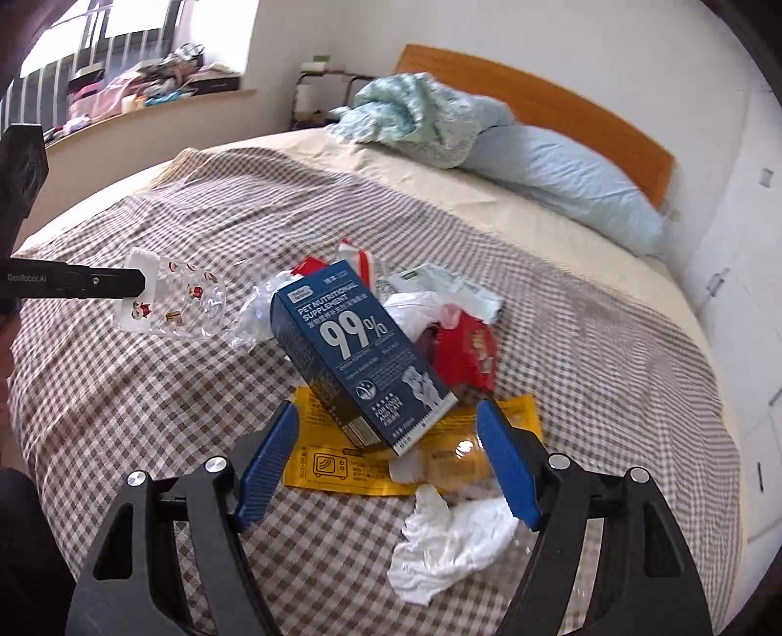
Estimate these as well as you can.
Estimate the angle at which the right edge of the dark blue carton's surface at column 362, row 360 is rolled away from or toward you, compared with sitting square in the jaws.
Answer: 21° away from me.
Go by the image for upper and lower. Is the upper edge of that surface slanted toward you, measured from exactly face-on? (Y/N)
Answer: N
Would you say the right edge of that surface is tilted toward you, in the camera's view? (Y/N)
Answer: N
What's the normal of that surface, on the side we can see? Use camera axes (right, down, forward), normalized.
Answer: (0.36, -0.45, -0.82)
